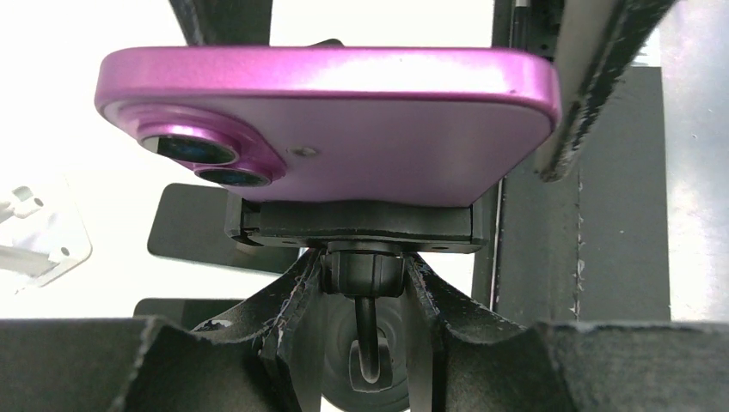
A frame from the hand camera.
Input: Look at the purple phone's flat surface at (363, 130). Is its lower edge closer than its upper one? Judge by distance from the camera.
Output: No.
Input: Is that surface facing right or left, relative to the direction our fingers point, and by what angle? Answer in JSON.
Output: {"direction": "left", "degrees": 2}
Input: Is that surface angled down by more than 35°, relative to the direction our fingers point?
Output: No.
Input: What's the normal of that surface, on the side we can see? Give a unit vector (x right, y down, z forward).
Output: (-0.04, 0.97, -0.25)
